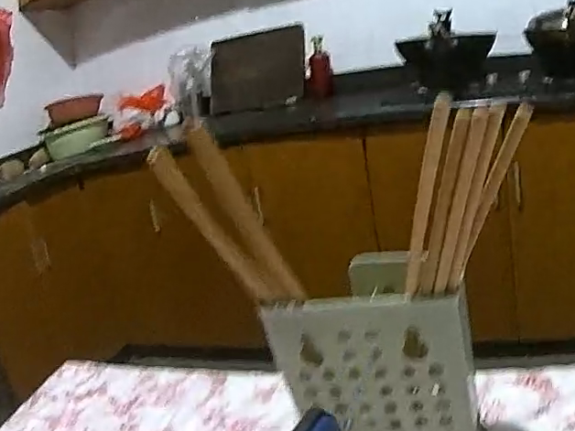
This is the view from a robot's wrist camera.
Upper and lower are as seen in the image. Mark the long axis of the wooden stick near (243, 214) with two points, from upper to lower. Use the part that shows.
(193, 123) and (298, 303)
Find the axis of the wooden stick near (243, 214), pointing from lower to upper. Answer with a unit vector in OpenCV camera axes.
(-0.47, -0.78, -0.41)
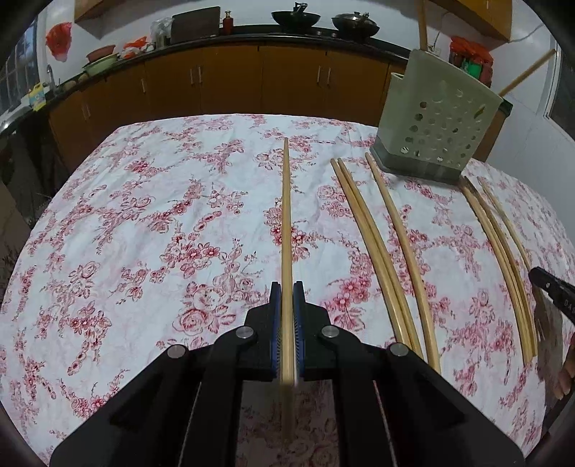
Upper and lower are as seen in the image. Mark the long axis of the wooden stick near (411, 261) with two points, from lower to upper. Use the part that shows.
(435, 375) and (365, 153)
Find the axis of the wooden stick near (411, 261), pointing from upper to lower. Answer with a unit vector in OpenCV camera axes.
(0.00, 0.78, -0.62)
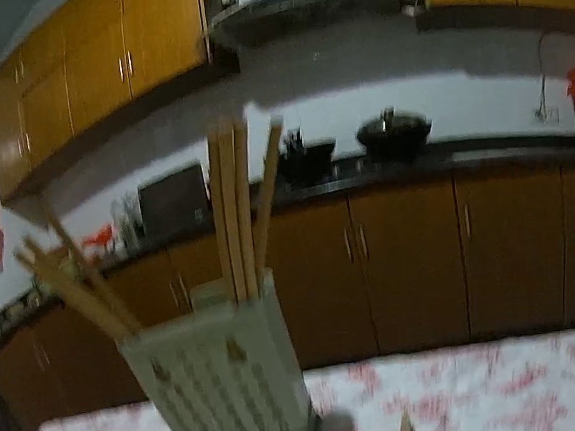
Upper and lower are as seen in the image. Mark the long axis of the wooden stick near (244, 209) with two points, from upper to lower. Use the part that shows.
(240, 120) and (253, 299)
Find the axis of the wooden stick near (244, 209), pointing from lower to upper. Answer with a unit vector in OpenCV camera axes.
(-0.02, -0.85, -0.53)
